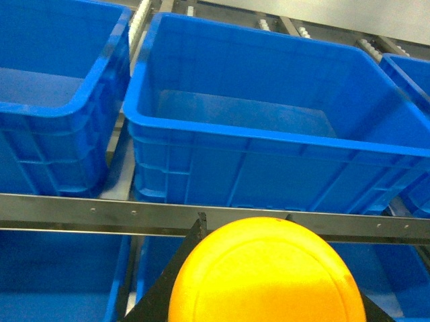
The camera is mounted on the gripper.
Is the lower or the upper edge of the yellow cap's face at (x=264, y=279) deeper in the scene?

Upper.

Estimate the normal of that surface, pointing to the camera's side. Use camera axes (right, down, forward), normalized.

(0.06, -0.56, -0.83)

